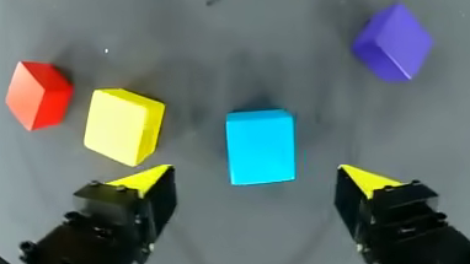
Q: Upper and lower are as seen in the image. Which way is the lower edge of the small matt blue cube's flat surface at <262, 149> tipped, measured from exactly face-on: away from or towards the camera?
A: away from the camera
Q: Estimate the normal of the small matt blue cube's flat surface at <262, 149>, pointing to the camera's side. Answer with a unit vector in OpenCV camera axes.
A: [-0.04, 0.20, -0.98]
